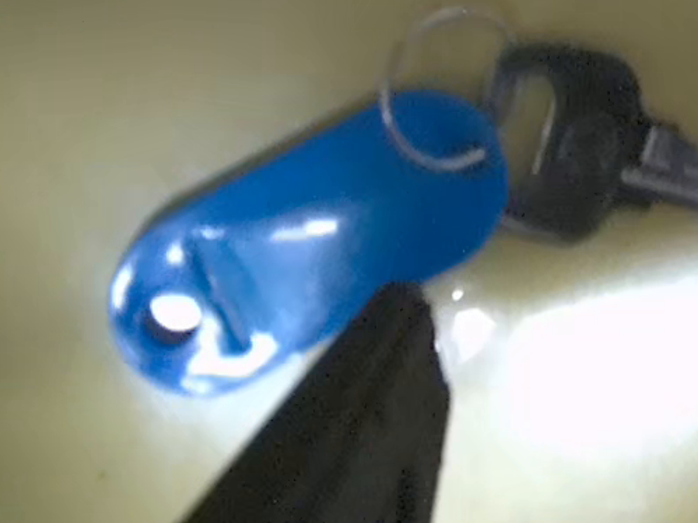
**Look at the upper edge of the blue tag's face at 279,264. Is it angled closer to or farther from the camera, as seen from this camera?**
Closer

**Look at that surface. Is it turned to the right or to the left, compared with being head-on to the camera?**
Left

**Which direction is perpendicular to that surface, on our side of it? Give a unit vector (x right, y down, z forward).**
x=-0.17, y=0.43, z=-0.89

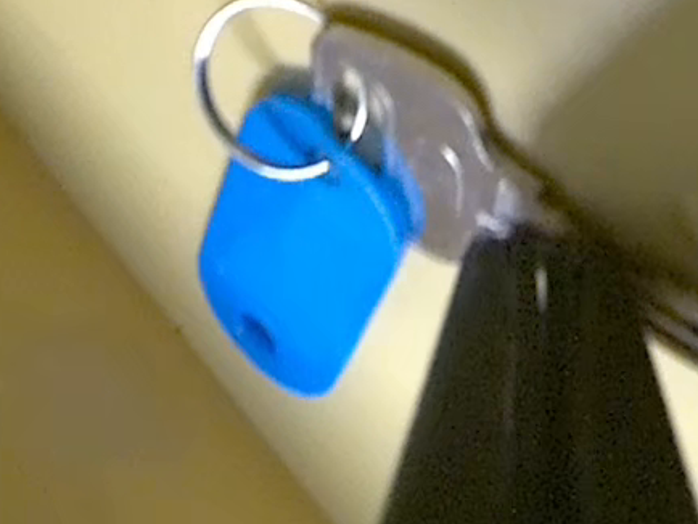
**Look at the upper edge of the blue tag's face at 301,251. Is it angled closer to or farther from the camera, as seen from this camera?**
Closer

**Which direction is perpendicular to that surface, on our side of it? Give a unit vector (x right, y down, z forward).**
x=-0.61, y=0.63, z=-0.48

